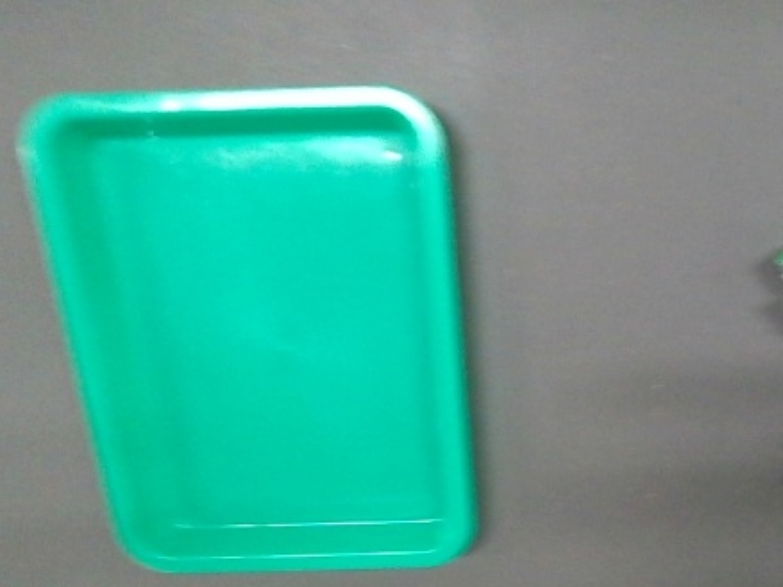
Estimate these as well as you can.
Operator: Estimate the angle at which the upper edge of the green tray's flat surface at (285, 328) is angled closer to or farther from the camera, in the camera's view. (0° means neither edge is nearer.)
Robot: Closer by 11 degrees.
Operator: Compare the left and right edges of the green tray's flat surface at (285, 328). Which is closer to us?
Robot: Right.
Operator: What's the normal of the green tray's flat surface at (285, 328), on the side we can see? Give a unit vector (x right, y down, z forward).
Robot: [-0.25, 0.13, -0.96]
